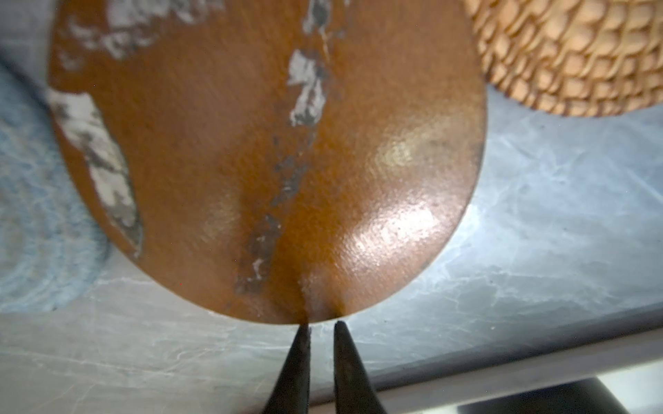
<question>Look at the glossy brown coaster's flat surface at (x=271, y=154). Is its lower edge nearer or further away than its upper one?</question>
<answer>further away</answer>
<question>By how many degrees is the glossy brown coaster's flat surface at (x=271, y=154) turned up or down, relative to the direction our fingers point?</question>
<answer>0°</answer>
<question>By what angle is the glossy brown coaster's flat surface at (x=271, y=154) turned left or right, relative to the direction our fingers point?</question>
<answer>right by 3°</answer>
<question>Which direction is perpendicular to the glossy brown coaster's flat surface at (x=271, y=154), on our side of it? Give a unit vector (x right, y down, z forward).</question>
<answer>(0.08, 0.47, -0.88)</answer>
